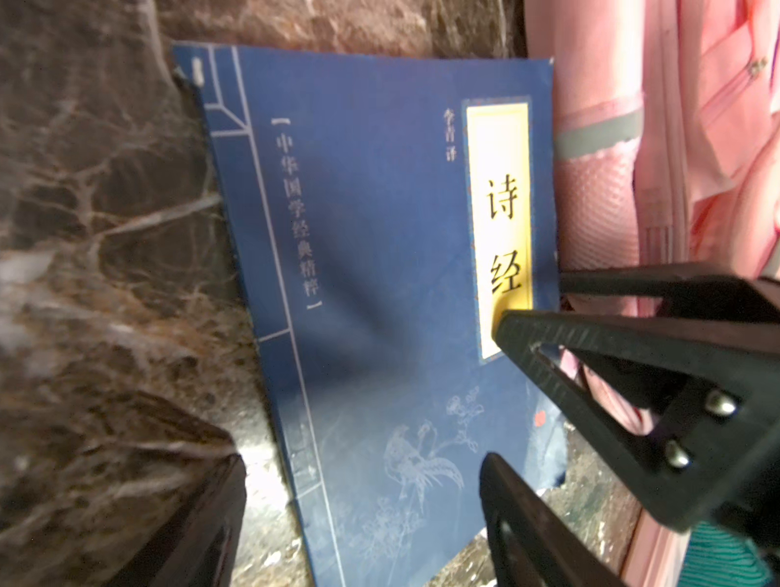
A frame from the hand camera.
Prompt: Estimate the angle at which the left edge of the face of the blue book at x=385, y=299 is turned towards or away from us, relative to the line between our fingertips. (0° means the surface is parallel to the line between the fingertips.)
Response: Towards us by 27°.

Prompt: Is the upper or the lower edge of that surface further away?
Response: The lower edge.

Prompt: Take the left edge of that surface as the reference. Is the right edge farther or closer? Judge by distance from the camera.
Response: Farther.

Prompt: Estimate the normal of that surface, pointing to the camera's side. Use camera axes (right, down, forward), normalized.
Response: x=0.54, y=0.18, z=-0.82

